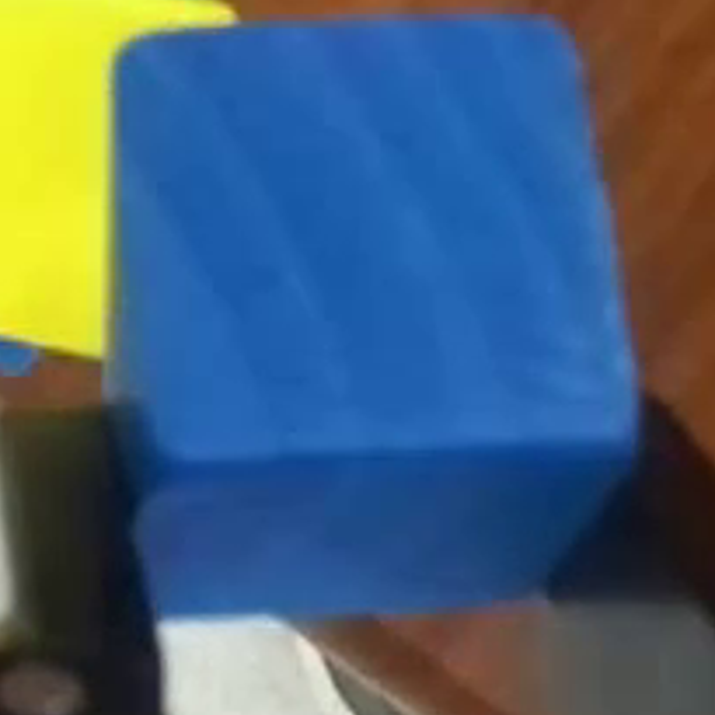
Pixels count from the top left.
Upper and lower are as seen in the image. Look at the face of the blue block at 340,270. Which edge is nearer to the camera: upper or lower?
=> The lower edge.
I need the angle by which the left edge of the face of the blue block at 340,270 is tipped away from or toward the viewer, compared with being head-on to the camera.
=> Toward the viewer by 6°.
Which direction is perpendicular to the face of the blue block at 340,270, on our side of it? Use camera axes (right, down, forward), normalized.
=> [0.09, -0.46, -0.88]
